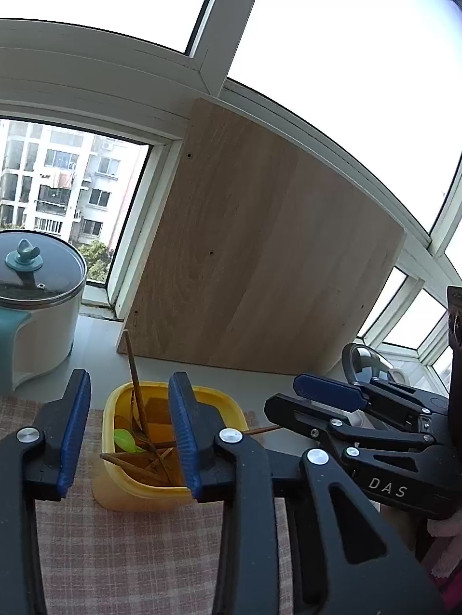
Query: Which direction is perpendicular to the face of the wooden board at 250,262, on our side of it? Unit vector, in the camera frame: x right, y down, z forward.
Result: (0.37, 0.51, -0.77)
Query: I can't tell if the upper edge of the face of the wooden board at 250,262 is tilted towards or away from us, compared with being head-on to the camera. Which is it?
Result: Towards.
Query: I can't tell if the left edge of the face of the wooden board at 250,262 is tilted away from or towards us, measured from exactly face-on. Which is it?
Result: Towards.
